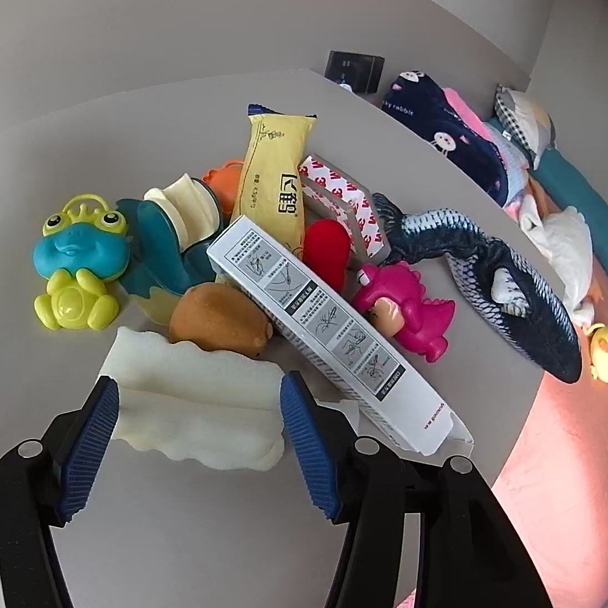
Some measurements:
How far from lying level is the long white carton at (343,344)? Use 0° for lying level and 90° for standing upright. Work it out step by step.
Ends: right (454,462); left (222,232)
Axis, left to right (right, down, forward): (0.73, 0.68, -0.01)
Up: (0.30, -0.53, -0.79)
Result: 8 degrees

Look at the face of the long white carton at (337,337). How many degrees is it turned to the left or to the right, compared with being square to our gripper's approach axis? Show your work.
Normal (right, down, forward): (0.14, -0.16, -0.98)
Fingers: (-0.29, -0.28, 0.91)
Result: 11 degrees to the left

